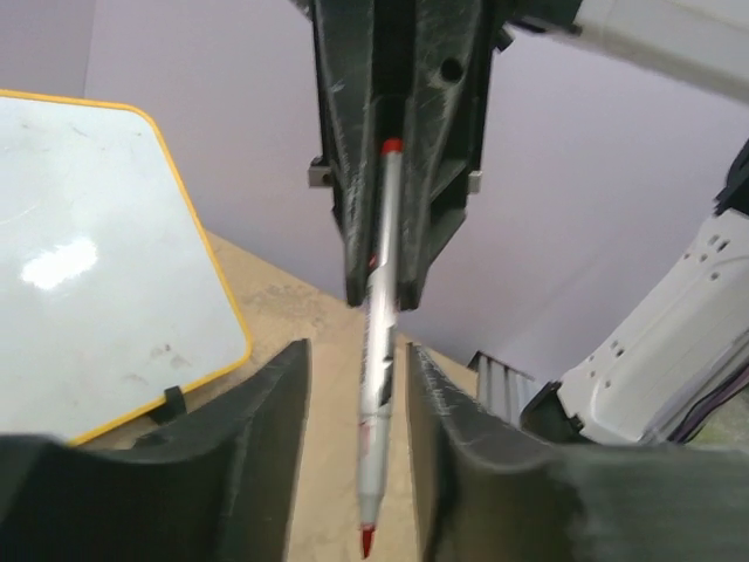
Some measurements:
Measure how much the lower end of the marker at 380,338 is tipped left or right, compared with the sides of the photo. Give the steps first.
Ends: lower 365,557; upper 394,138
Result: 4° left.

